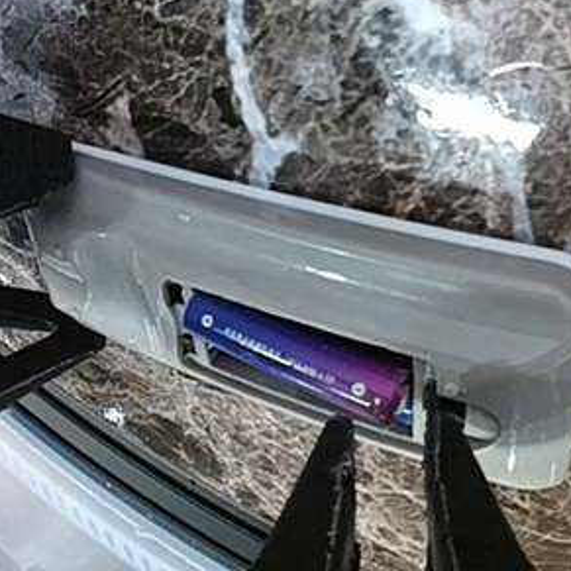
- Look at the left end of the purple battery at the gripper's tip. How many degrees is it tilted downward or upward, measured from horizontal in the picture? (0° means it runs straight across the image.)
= Upward by 22 degrees
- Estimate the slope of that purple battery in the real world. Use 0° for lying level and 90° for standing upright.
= 3 degrees
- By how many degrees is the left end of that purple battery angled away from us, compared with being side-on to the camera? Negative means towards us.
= 18
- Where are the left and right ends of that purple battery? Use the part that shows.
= <185, 307> and <418, 401>
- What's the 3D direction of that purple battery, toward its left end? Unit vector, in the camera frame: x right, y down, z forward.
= [-0.87, -0.33, 0.36]
